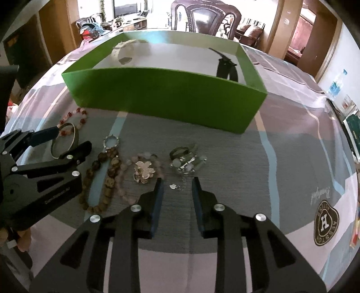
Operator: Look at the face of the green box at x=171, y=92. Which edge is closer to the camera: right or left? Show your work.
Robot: Normal (right, down, forward): [-0.19, 0.84, -0.50]
Result: The right edge.
